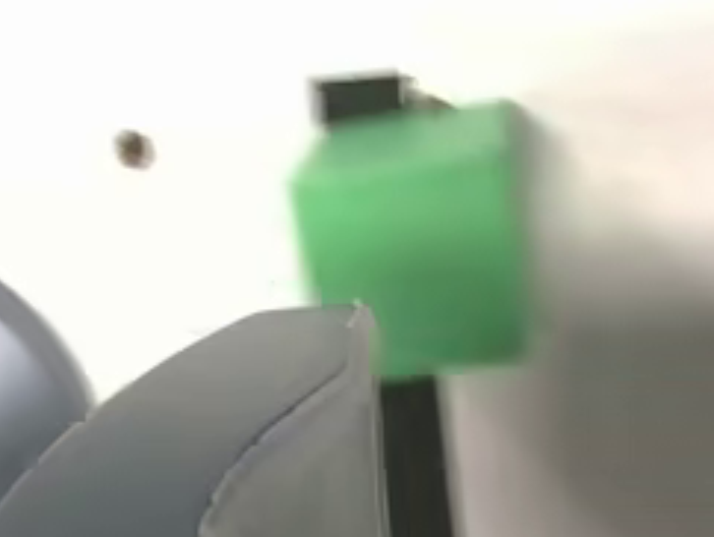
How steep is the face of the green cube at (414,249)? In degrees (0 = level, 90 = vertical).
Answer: 1°
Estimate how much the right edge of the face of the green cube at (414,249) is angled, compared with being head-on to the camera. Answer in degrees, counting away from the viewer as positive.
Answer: -5
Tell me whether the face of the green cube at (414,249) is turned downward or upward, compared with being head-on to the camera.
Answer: Down
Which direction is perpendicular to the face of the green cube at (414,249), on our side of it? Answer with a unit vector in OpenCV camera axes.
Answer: [-0.13, 0.33, -0.93]
